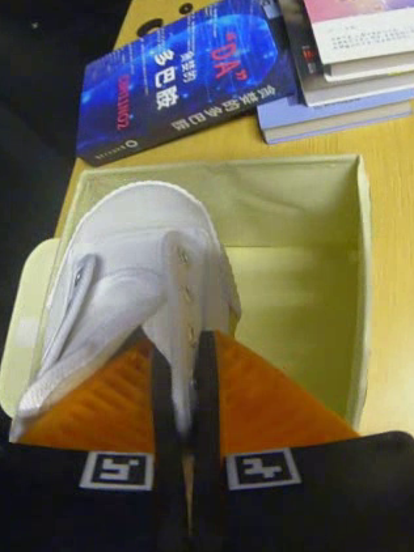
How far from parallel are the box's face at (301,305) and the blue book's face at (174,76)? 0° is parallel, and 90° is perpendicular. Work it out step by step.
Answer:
Normal (right, down, forward): (-0.33, -0.20, -0.92)
Other normal: (-0.44, -0.17, -0.88)
Result: 7°
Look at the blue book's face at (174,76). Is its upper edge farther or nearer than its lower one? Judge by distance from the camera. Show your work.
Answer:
Normal (right, down, forward): (-0.44, -0.17, -0.88)
Result: farther
